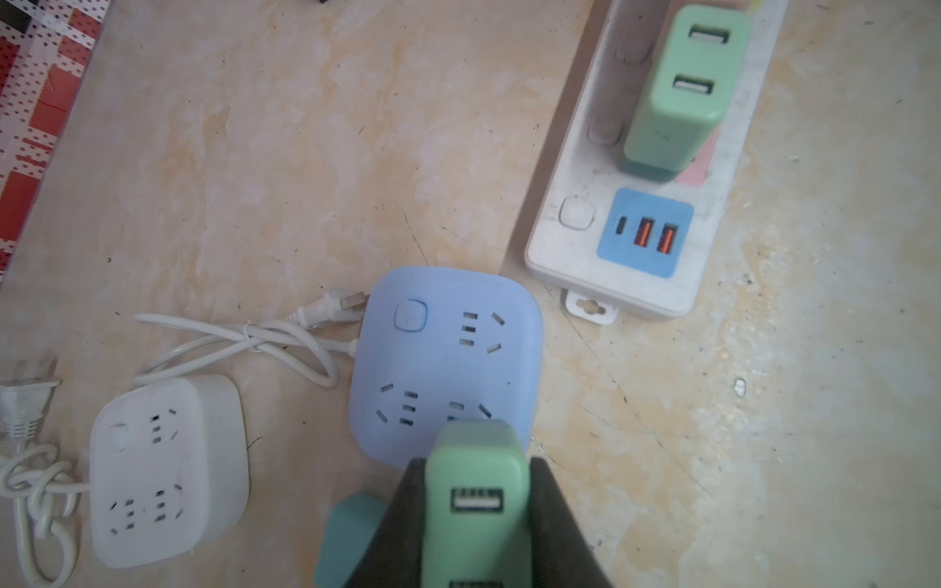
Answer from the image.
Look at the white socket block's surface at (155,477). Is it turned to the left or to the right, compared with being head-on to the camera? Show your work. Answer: Normal (right, down, forward): [-0.25, -0.14, -0.96]
Result: Left.
